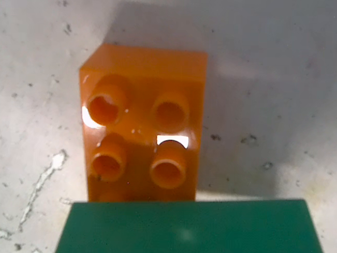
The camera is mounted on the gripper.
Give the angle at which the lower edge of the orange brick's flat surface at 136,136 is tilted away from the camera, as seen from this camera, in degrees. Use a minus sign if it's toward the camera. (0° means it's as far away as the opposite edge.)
29
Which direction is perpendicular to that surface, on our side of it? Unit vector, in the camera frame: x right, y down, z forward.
x=-0.04, y=0.45, z=-0.89
